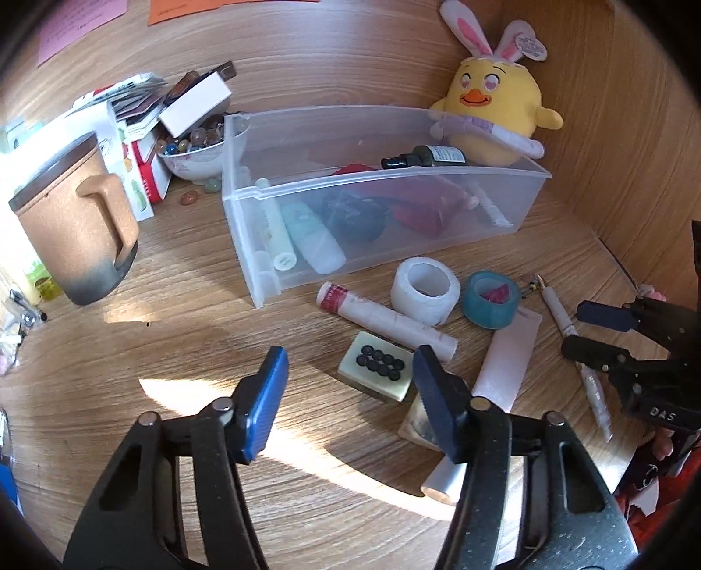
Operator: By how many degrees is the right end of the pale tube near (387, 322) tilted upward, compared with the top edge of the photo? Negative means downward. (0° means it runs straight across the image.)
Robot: -23
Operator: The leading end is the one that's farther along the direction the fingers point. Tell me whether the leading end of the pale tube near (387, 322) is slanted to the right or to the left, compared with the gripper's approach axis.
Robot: left
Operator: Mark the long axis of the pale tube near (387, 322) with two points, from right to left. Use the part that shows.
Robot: (455, 350) and (318, 292)
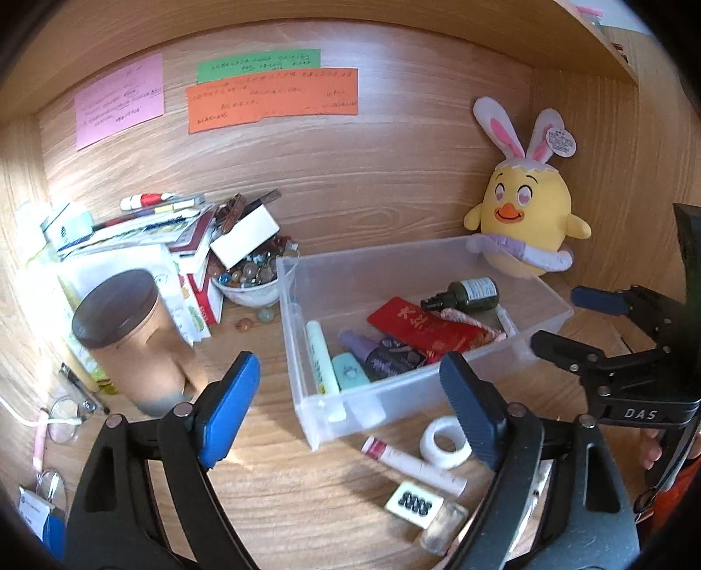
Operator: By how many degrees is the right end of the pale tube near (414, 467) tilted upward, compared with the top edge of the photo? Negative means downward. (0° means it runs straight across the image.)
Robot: -26
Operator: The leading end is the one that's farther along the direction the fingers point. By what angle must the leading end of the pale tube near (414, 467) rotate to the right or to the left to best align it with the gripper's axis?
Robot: turn it right by 57 degrees
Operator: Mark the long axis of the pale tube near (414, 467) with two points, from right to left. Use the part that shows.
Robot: (464, 489) and (365, 442)
